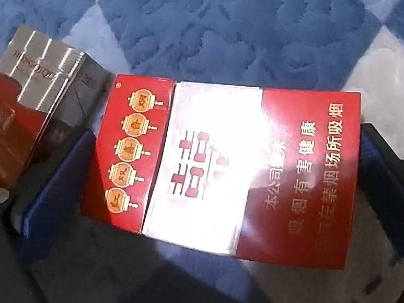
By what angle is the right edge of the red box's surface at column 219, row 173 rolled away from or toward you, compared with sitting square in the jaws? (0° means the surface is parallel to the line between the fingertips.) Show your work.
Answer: Normal (right, down, forward): (-0.20, -0.21, -0.96)
Line between the fingertips: (1.00, 0.01, -0.04)
Result: 10° toward
